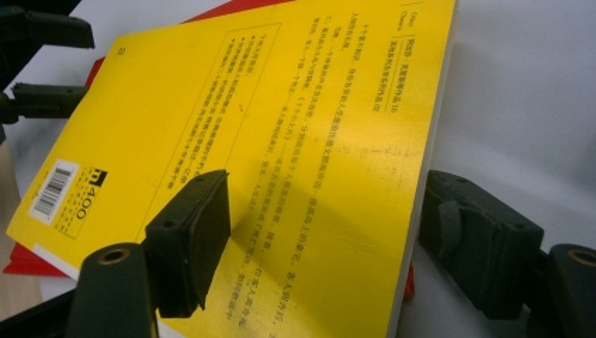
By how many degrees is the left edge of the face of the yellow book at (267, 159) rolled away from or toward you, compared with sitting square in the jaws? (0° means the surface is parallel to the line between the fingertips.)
Away from me by 26°.

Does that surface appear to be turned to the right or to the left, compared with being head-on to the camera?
To the left.

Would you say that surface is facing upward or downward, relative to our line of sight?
Upward.

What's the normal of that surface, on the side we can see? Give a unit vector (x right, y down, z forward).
[-0.43, -0.34, -0.83]

